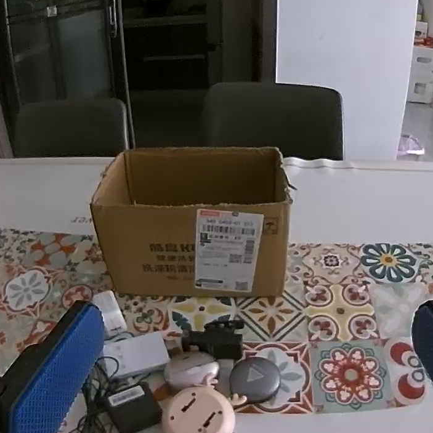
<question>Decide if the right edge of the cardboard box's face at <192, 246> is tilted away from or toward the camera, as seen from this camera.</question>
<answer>toward</answer>
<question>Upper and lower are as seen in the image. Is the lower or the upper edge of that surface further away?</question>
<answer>lower</answer>
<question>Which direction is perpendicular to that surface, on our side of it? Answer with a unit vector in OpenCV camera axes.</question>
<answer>x=-0.08, y=0.59, z=-0.81</answer>
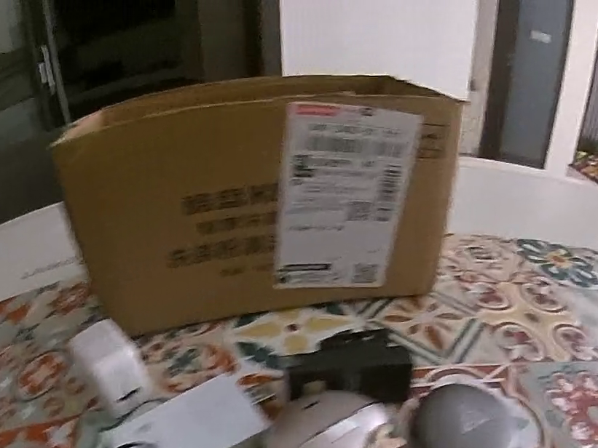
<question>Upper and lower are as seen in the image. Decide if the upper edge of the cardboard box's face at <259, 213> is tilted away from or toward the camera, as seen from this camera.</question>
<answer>toward</answer>
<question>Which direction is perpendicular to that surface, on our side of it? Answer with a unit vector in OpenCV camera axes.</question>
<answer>x=0.14, y=0.41, z=-0.90</answer>
